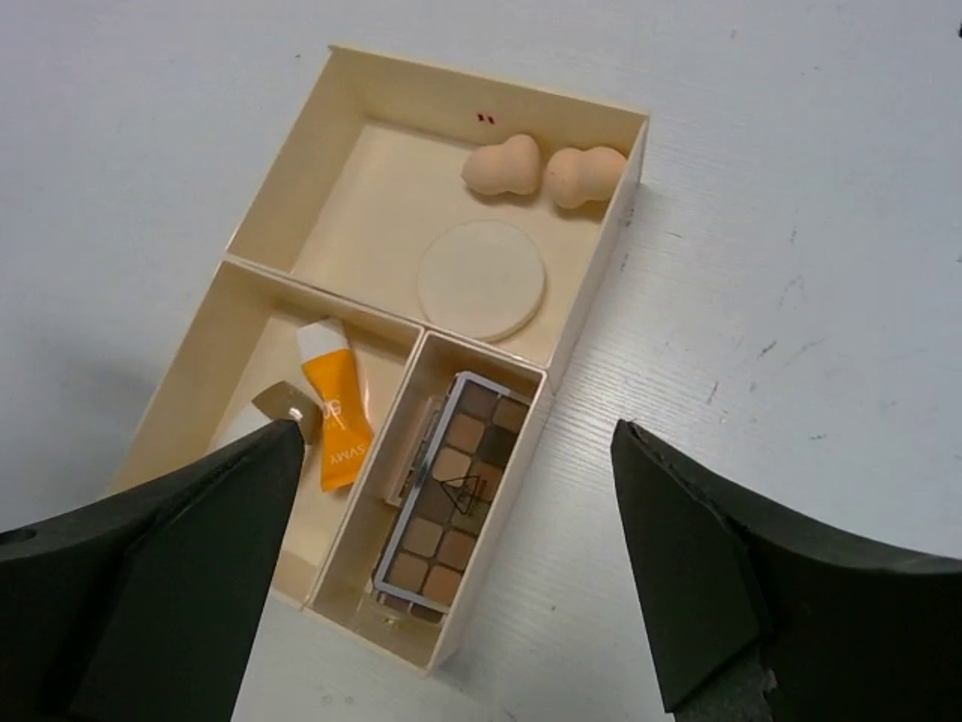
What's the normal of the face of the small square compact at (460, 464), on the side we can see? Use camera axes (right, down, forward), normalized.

(0.17, -0.02, -0.99)

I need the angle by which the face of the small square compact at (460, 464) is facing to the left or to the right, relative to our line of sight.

Right by 8 deg

